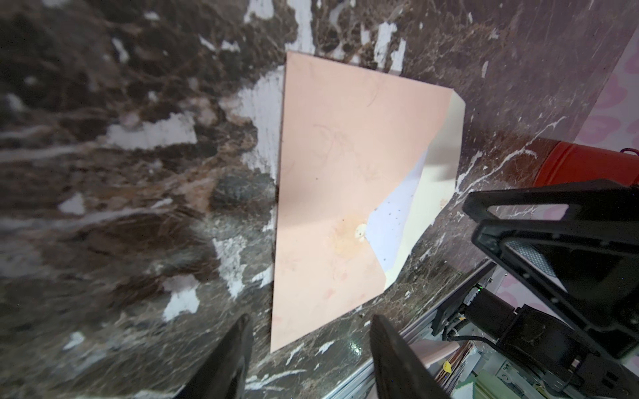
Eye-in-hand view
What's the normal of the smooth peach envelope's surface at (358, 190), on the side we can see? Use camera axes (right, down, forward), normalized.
(0.57, 0.41, -0.72)
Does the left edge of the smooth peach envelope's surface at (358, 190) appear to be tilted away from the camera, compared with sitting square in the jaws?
No
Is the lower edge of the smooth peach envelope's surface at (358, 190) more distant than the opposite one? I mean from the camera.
Yes
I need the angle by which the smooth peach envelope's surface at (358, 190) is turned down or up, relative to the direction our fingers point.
Down by 2 degrees
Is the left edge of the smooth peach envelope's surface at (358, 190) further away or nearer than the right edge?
Nearer
